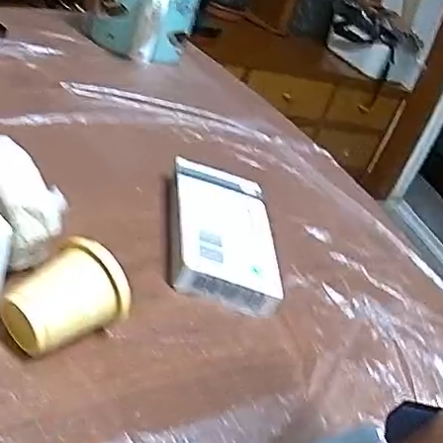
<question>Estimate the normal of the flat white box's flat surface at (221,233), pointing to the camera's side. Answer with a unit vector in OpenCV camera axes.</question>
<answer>[0.37, -0.77, -0.52]</answer>
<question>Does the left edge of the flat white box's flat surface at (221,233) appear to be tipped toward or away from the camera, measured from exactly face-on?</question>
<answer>Toward</answer>
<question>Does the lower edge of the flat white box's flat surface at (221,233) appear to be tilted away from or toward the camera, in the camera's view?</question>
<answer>Toward</answer>
